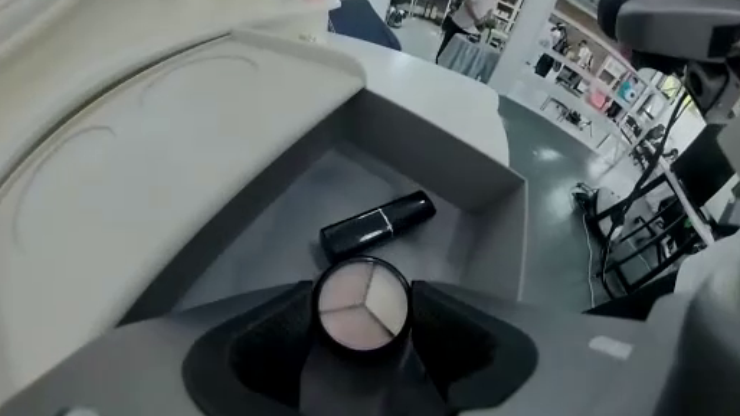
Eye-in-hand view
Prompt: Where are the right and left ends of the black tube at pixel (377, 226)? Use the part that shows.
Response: (432, 202) and (321, 249)

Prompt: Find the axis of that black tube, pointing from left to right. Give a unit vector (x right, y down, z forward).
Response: (0.87, -0.33, 0.37)

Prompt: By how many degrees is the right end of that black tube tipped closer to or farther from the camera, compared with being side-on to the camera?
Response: 23 deg farther

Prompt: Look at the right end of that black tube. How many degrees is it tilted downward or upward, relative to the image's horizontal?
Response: 23 deg up

